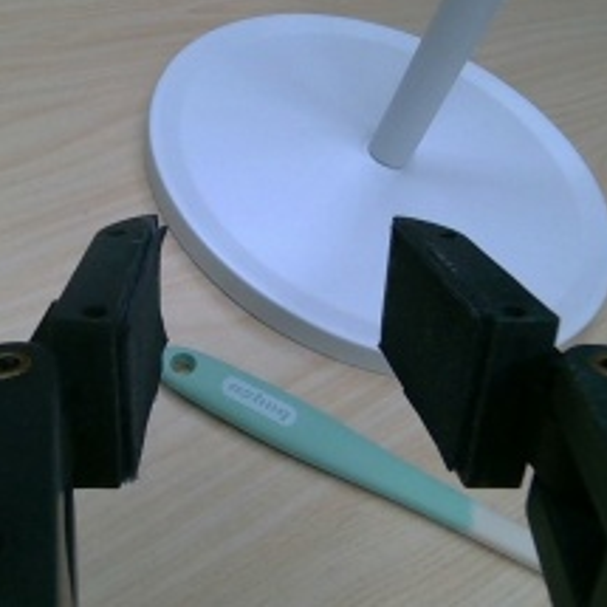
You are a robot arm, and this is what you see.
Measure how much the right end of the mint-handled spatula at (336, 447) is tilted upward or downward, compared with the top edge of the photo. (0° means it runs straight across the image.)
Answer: 28° down
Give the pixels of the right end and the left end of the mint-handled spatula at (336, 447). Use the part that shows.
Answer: (543, 554) and (162, 356)
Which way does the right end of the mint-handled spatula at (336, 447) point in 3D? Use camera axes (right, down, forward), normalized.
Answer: x=0.89, y=0.45, z=0.05
